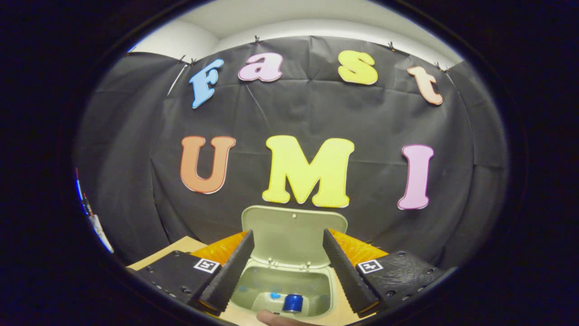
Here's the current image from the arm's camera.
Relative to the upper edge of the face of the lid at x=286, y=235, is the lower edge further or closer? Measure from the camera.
Further

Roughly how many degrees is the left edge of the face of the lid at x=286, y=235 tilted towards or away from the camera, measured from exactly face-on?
Away from the camera by 10 degrees

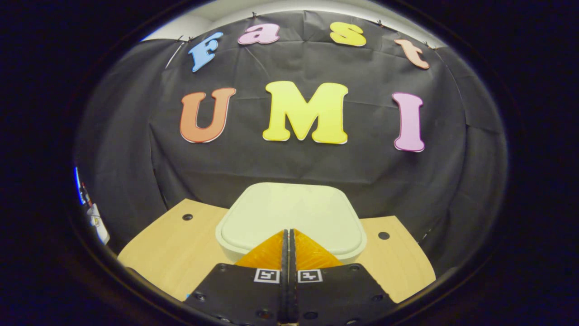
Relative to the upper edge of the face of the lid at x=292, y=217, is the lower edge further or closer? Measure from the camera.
Closer

